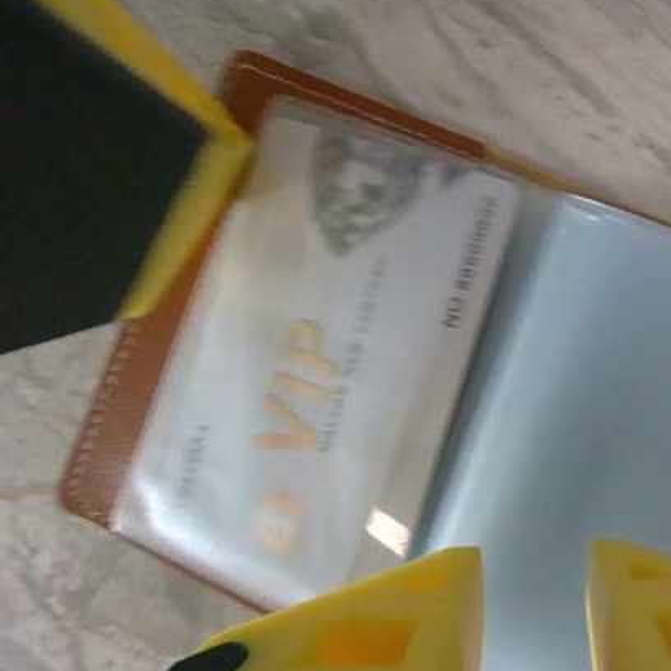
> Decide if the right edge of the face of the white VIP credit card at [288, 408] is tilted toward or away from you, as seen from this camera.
Toward.
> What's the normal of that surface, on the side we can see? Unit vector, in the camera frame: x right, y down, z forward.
x=-0.55, y=0.00, z=-0.83
